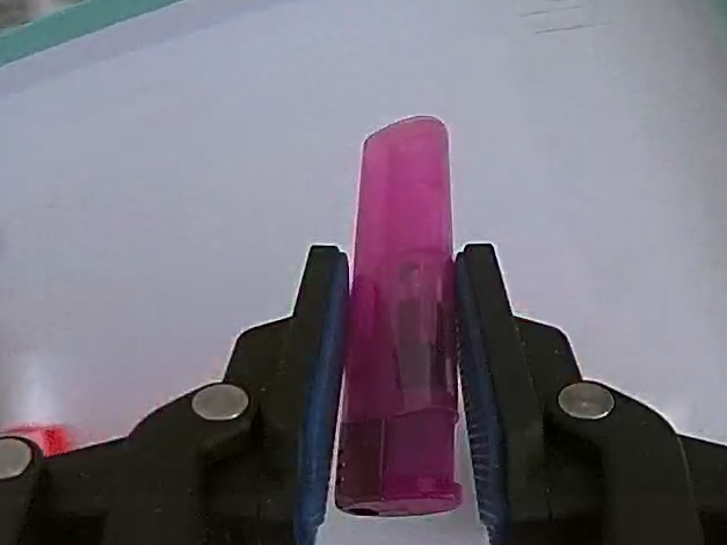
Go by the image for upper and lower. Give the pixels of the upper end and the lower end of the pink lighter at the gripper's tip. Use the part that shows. (411,116) and (393,516)
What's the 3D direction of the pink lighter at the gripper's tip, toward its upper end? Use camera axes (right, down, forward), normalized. (0.07, -0.84, 0.54)
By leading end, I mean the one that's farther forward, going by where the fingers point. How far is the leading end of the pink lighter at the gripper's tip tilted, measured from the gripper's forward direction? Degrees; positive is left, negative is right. -3
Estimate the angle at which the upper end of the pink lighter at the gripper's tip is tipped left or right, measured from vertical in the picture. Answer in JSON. {"direction": "right", "degrees": 3}
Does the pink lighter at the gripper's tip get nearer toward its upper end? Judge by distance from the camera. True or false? False.
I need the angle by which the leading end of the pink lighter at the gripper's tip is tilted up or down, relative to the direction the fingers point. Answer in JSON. {"direction": "up", "degrees": 27}
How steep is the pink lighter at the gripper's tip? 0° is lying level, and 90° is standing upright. 20°.
